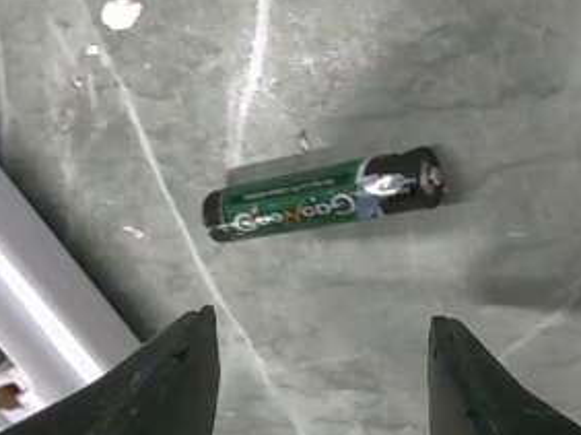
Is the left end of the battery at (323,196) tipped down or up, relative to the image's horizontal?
Down.
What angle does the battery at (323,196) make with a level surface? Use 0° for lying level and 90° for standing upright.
3 deg.
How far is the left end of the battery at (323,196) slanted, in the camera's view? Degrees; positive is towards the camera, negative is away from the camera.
-27
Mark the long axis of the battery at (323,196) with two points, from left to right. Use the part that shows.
(203,217) and (443,176)
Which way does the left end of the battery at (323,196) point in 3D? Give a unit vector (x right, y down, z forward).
(-0.87, 0.14, 0.48)
